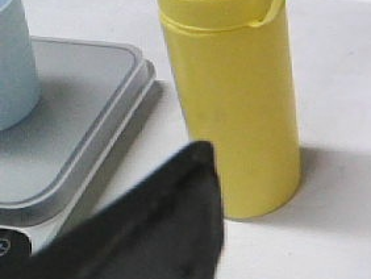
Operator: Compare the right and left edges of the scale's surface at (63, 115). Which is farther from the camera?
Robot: left
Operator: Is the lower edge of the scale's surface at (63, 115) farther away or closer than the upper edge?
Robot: closer
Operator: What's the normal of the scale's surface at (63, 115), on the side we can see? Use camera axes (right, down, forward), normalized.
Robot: (-0.18, -0.69, -0.70)
